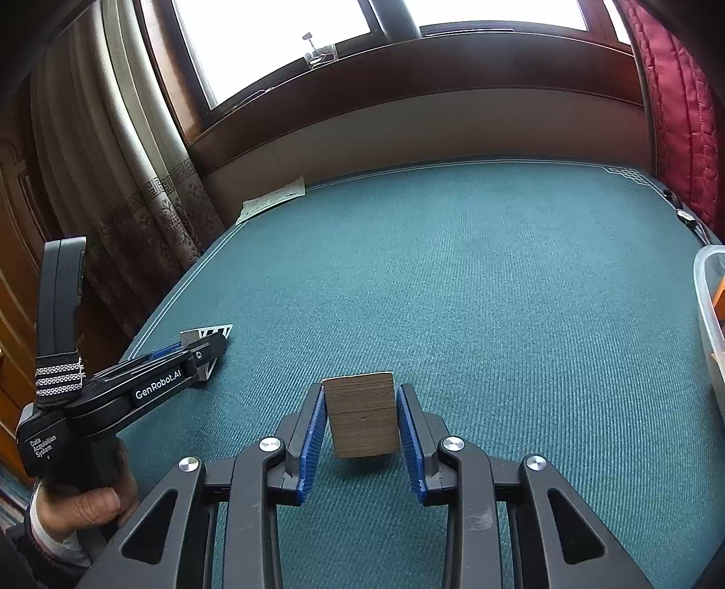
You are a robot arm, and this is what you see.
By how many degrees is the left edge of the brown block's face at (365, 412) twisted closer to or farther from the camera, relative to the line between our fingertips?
Closer by 1 deg
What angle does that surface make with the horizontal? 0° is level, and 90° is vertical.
48 deg
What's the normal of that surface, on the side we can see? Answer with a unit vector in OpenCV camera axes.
(0.01, -0.08, -1.00)
